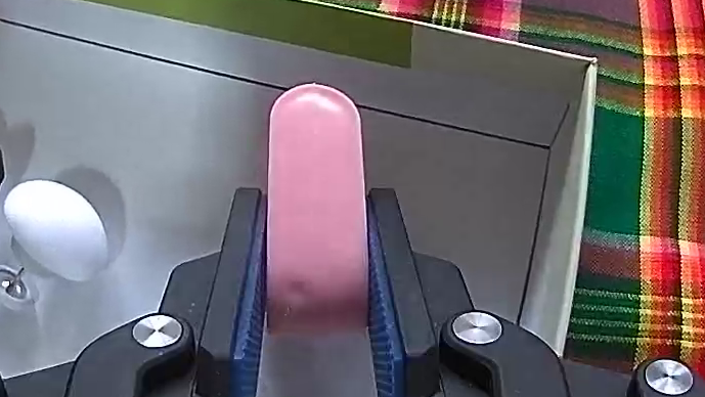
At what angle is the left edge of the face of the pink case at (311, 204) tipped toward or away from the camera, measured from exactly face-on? 0 degrees
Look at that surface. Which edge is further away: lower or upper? upper
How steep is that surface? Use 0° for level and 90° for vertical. 7 degrees
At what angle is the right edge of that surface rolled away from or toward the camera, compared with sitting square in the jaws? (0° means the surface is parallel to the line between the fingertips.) toward by 1 degree
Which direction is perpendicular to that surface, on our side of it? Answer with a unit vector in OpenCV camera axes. (0.06, -0.33, -0.94)
